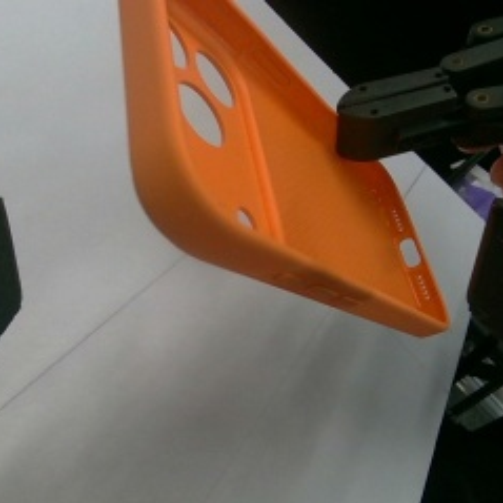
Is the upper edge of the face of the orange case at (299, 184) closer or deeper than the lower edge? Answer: Deeper.
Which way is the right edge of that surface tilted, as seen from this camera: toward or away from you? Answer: Away from me.
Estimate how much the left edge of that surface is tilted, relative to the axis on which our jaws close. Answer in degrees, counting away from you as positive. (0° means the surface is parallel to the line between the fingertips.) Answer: -49
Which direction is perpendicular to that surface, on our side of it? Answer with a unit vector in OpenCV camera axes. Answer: (0.79, -0.35, -0.50)
